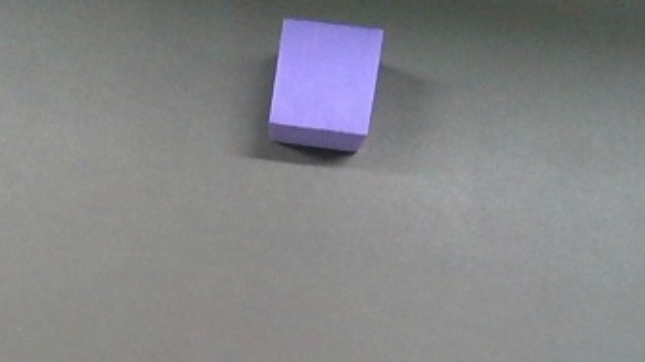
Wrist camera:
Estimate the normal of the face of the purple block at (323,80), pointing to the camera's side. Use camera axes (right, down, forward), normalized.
[0.01, -0.10, -0.99]
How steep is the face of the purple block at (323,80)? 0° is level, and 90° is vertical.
3°
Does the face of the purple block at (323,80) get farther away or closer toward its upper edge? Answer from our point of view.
Farther away
